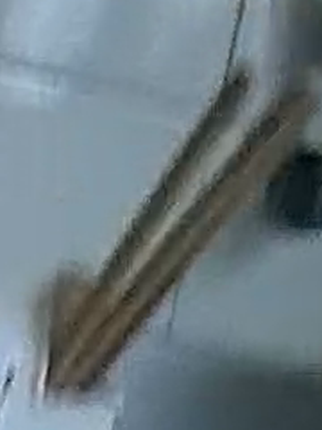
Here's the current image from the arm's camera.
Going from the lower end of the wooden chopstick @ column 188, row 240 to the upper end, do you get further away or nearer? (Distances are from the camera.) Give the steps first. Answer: Ends: upper column 316, row 90; lower column 61, row 393
Axis, lower to upper (right, down, forward): (0.57, -0.73, -0.39)
Result: Nearer
